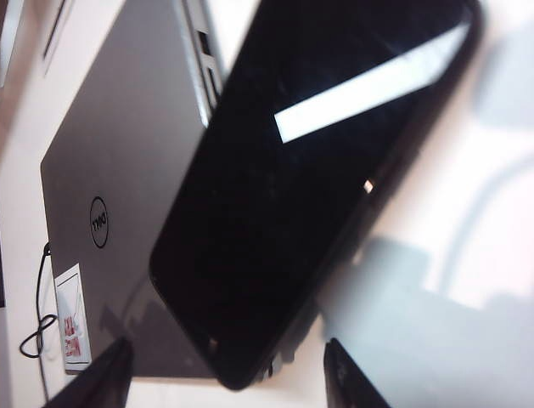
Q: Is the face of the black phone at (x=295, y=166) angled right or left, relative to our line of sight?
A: Left
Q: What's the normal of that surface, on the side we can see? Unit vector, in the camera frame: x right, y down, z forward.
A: [-0.66, 0.01, -0.75]
